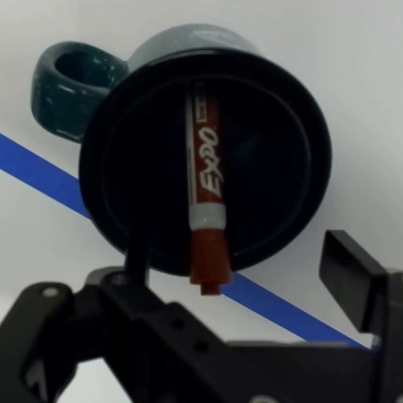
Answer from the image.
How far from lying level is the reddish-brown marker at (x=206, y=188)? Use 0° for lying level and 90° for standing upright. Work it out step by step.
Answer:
Ends: lower (x=211, y=294); upper (x=200, y=81)
Axis, upper to lower (right, down, forward): (0.04, 0.96, -0.28)
Up: (0.06, 0.51, -0.86)
Result: 47 deg
